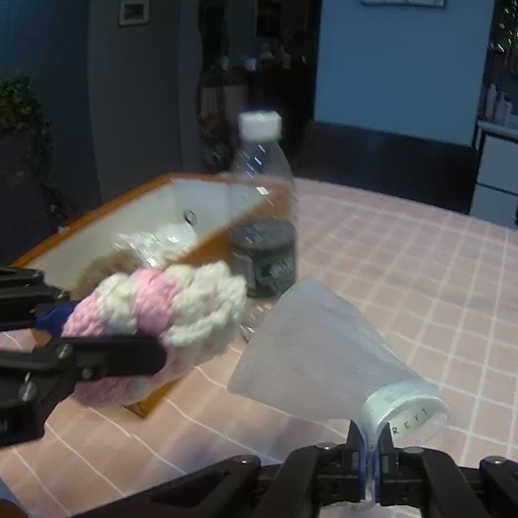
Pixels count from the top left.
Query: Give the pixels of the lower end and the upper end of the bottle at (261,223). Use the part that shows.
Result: (269,337) and (260,111)
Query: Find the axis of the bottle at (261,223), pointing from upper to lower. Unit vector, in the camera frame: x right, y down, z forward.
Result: (0.07, 0.94, 0.32)
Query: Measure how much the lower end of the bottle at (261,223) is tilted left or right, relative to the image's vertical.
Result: right by 2 degrees
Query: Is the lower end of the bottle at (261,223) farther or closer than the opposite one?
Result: farther
